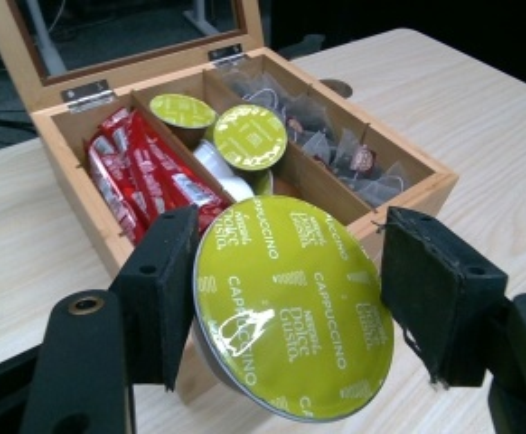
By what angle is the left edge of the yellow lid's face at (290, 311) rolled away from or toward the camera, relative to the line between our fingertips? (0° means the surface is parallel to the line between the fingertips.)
Toward by 16 degrees

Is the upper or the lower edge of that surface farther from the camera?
Upper

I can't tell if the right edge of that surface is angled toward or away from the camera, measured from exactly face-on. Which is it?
Away

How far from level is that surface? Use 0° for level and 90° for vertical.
15 degrees

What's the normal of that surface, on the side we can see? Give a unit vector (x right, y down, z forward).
x=0.28, y=-0.54, z=-0.79

